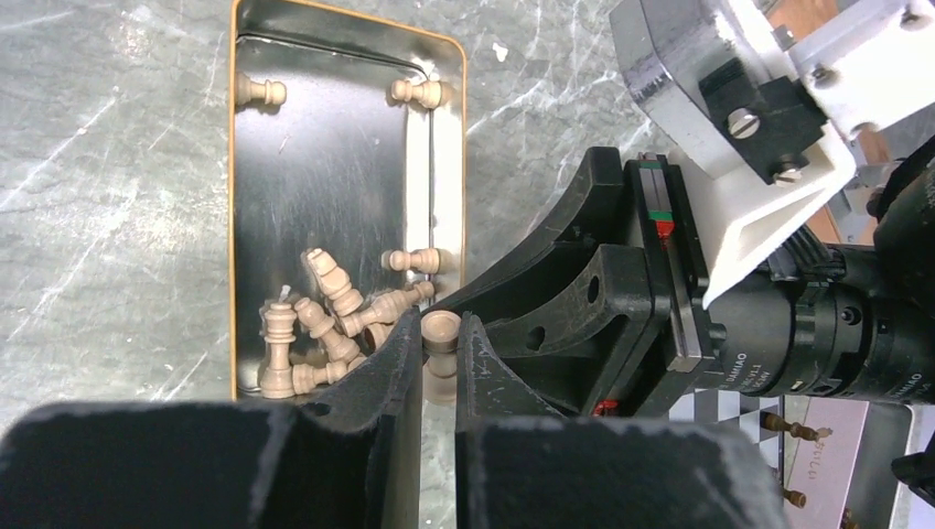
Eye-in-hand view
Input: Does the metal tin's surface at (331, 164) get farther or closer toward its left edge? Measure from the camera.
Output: closer
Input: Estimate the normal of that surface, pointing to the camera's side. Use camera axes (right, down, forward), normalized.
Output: x=0.48, y=0.03, z=-0.88
